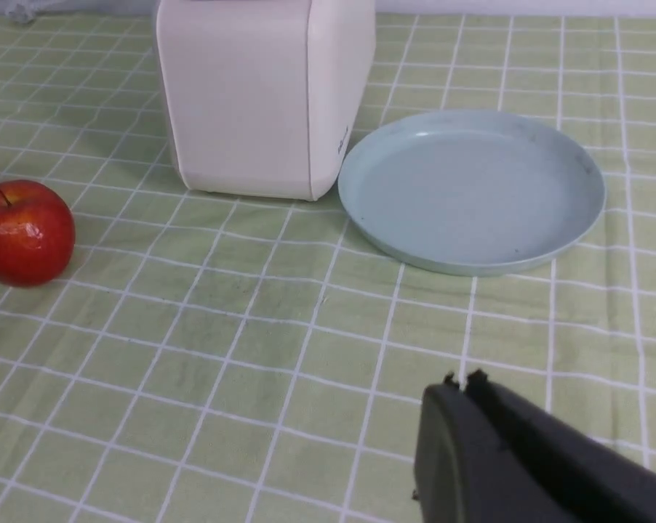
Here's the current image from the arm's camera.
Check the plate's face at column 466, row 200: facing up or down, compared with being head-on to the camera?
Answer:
Up.
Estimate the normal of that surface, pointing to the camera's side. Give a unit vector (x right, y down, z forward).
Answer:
x=-0.03, y=-0.70, z=-0.71
